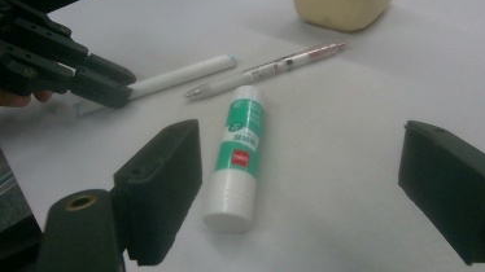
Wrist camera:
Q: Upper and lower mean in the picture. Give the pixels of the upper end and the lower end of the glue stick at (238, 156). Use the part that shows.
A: (249, 85) and (226, 232)
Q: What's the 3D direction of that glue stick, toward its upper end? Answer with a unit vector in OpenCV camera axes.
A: x=0.12, y=-0.79, z=0.61
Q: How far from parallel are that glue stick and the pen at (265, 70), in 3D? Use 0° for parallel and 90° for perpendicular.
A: 68°
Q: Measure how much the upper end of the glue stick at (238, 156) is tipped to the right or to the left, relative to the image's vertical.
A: 9° to the right
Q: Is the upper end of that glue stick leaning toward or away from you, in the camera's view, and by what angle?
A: 36° away from me
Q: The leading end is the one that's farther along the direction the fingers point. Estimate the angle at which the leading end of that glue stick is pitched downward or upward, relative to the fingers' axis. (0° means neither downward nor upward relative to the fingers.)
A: 31° upward
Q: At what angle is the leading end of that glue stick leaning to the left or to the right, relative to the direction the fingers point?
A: 3° to the right
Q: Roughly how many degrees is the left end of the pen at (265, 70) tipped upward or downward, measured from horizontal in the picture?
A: 19° downward
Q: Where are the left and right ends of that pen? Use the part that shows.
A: (186, 97) and (345, 43)
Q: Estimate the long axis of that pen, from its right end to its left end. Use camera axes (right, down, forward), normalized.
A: x=-0.94, y=0.34, z=0.01
